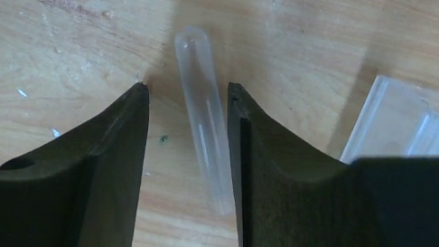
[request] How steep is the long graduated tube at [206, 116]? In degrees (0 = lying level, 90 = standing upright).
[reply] 0°.
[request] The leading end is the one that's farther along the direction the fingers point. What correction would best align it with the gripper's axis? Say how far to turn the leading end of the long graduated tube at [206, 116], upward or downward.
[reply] Turn it 56° downward.
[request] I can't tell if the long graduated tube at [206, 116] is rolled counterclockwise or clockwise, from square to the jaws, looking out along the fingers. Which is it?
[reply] Counterclockwise.
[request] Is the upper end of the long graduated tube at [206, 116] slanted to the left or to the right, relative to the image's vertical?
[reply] To the left.
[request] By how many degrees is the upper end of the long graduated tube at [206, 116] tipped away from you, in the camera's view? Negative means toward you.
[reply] -27
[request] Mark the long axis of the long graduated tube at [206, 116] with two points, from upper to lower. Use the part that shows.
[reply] [188, 26] and [225, 214]
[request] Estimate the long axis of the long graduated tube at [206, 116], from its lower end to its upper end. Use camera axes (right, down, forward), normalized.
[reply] (-0.16, -0.88, -0.45)
